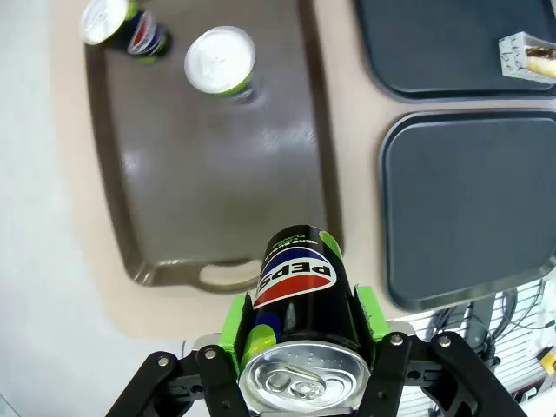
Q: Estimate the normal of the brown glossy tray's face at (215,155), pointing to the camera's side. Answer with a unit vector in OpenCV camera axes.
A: x=-0.05, y=0.26, z=-0.96
